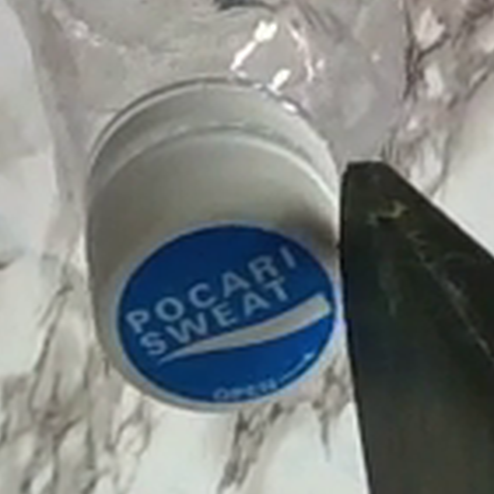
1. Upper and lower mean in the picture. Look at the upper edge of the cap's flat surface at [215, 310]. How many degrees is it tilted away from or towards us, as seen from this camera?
41° towards
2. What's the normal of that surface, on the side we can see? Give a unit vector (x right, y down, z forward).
x=0.01, y=0.63, z=-0.78
